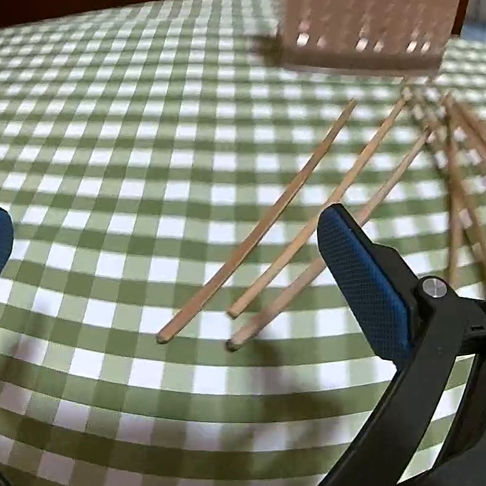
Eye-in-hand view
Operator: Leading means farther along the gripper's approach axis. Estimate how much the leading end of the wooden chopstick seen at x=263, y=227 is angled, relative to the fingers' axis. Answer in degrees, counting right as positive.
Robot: 45
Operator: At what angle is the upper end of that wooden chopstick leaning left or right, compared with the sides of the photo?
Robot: right by 39 deg
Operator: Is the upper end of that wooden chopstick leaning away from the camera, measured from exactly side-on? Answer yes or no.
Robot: yes
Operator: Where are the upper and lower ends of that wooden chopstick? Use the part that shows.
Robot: x=354, y=100 and x=158, y=341
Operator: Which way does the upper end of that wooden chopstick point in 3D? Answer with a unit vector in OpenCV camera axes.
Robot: (0.56, -0.66, 0.50)
